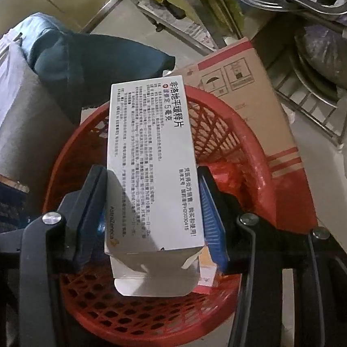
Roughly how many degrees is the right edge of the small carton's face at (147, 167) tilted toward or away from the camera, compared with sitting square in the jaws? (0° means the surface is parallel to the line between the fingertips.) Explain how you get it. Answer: Normal (right, down, forward): (-0.10, -0.38, -0.92)
Line between the fingertips: (0.99, -0.01, 0.11)
Result: Toward by 11°.
